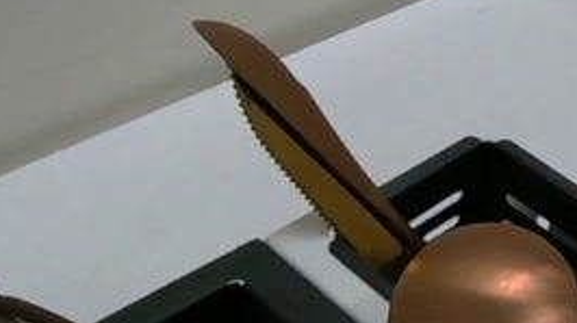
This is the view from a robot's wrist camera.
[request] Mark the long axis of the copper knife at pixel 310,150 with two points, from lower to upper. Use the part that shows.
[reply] 403,274 and 207,13
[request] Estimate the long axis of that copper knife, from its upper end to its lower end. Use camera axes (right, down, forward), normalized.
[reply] (0.57, 0.76, 0.32)
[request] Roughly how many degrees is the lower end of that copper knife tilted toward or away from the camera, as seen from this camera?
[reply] away by 20 degrees
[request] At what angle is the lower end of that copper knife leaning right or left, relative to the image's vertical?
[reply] right by 37 degrees
